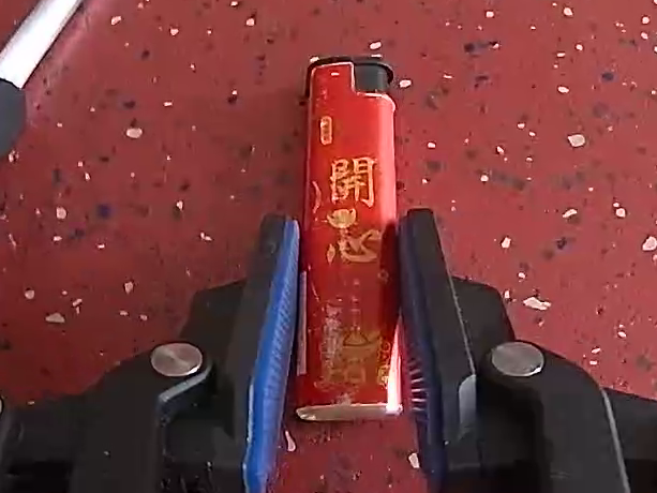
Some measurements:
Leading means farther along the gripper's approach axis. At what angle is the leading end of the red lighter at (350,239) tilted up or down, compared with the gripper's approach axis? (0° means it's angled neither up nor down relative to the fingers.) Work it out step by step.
Ends: upper (351,56); lower (349,421)
Axis, lower to upper (right, down, forward): [0.02, -0.91, 0.41]
Fingers: [0.03, -0.51, 0.86]
Result: 35 deg up

